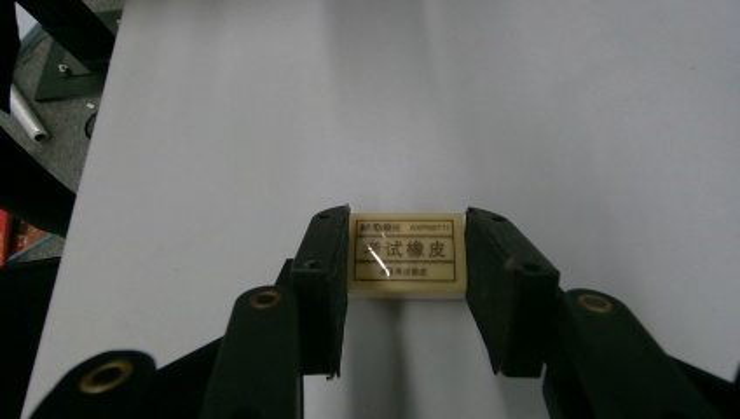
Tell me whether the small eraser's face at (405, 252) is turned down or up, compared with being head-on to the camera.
up
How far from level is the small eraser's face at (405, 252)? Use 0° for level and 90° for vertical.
2 degrees
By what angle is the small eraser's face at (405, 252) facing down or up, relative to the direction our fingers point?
up by 41 degrees
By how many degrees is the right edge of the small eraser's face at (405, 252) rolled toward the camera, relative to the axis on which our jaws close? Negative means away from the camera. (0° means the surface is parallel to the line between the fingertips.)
5
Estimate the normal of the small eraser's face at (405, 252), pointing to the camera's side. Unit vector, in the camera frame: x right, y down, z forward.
[-0.08, -0.39, -0.92]
